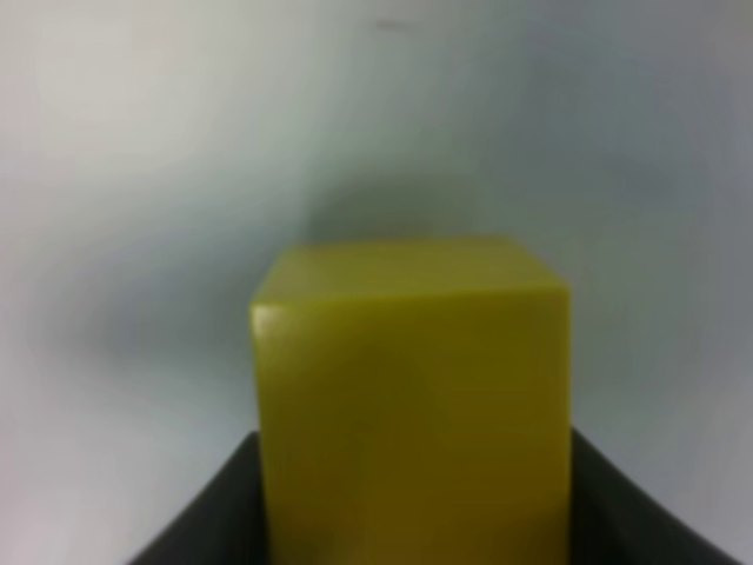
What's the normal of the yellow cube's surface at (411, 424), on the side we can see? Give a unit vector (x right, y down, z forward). [0.03, 0.28, -0.96]
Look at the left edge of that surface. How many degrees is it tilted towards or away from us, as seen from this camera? 5 degrees towards
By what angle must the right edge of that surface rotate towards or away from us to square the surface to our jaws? 0 degrees
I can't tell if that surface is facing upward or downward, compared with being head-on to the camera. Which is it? down
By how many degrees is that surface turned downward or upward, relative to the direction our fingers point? 6 degrees up
